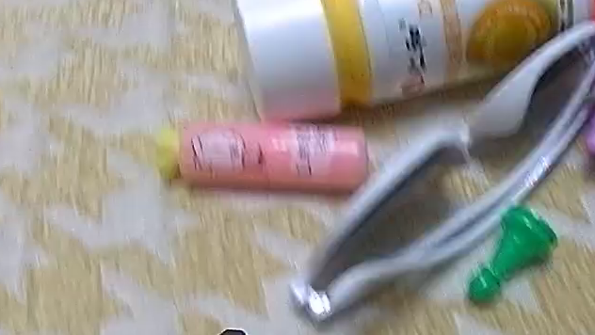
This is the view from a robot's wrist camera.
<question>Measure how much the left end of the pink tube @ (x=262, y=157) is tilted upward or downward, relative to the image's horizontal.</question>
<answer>4° up</answer>
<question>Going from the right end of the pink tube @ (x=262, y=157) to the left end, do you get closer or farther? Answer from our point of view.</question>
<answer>farther</answer>
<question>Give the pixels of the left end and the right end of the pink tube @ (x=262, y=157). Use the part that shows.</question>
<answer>(x=156, y=150) and (x=368, y=164)</answer>
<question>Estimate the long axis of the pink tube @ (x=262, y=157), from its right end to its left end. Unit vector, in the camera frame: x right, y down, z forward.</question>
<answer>[-0.99, -0.07, 0.11]</answer>
